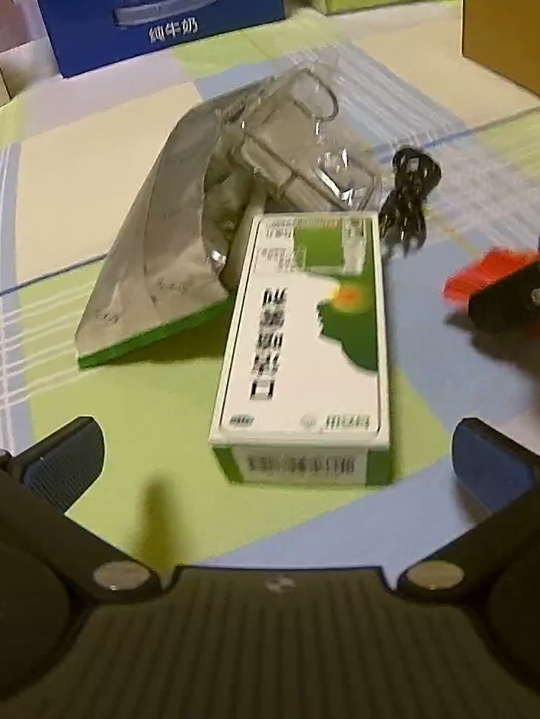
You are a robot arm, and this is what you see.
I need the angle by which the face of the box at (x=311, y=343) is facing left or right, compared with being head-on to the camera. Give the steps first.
Normal (right, down, forward): [-0.11, -0.60, -0.79]
Result: 4 deg left.
